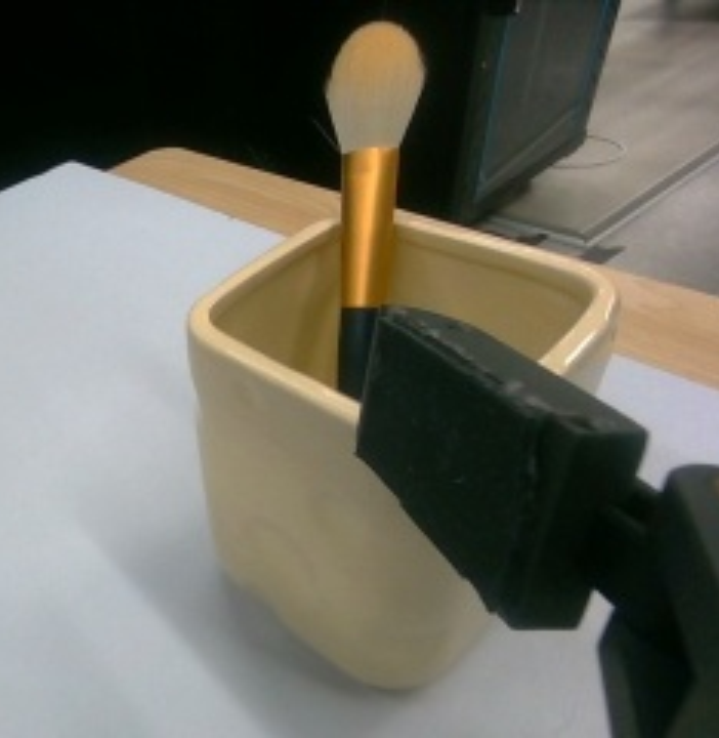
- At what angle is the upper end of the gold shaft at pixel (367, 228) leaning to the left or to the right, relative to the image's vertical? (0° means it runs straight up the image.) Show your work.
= Ends: upper (368, 148); lower (366, 306)
Result: to the right by 1 degree
